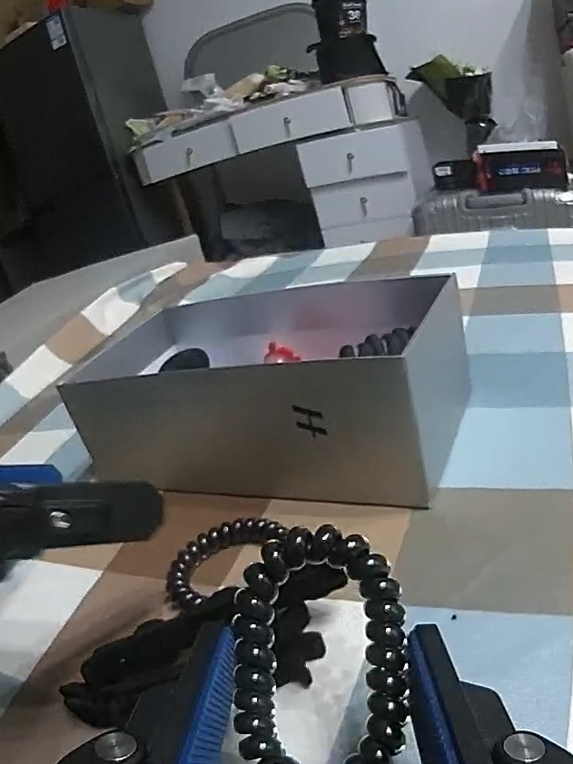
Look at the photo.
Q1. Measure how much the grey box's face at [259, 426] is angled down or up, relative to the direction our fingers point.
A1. 27° down

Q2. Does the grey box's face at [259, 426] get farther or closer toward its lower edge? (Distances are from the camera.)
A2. farther

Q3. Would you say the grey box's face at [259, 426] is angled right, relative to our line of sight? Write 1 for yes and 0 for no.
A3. 0

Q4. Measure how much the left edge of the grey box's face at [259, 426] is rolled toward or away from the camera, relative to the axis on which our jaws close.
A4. 22° away from the camera

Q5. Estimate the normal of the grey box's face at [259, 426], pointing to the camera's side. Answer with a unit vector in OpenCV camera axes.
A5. x=-0.42, y=0.47, z=-0.78

